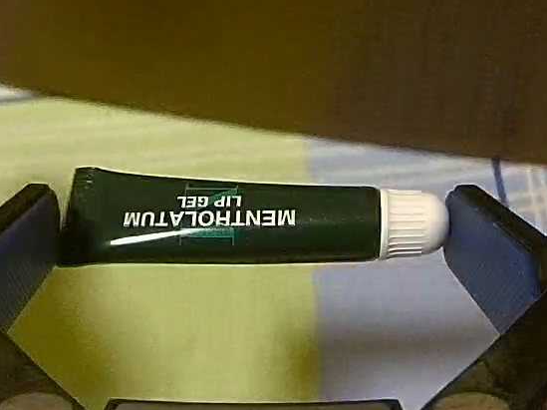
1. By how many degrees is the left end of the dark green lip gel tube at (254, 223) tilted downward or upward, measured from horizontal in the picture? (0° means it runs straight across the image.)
up by 2 degrees
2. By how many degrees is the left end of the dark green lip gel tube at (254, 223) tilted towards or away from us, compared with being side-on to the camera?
away by 6 degrees
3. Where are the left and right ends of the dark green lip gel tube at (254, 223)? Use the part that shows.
(62, 213) and (446, 224)
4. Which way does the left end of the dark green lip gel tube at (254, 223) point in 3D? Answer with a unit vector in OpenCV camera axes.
[-1.00, -0.02, 0.07]
